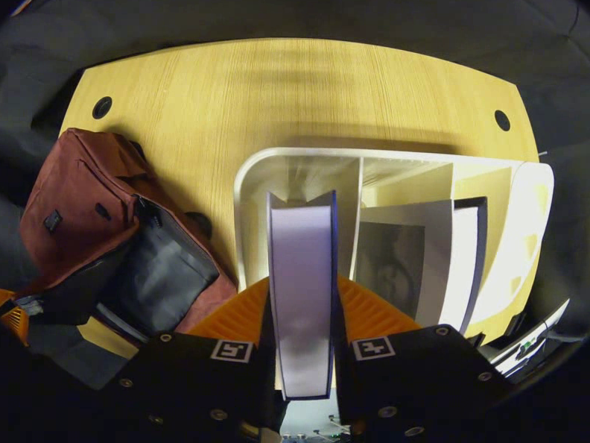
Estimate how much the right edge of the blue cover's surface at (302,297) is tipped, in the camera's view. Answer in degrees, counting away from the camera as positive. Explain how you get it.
Normal (right, down, forward): x=0.03, y=0.02, z=-1.00
Result: 4

